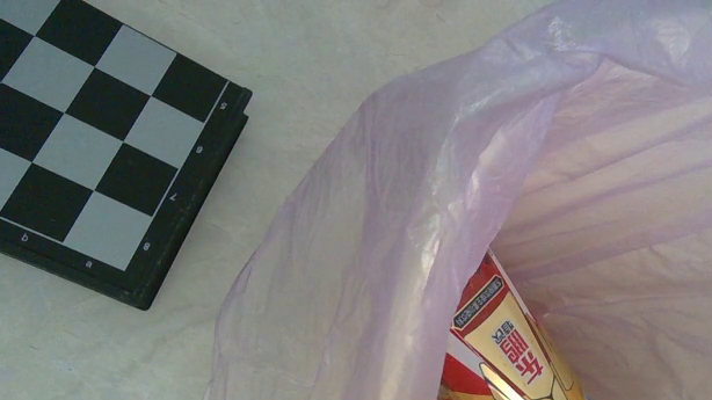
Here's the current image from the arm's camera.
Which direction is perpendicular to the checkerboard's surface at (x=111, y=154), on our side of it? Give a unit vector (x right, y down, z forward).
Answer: (0.30, -0.30, -0.91)
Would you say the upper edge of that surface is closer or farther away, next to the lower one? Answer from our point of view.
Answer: farther away
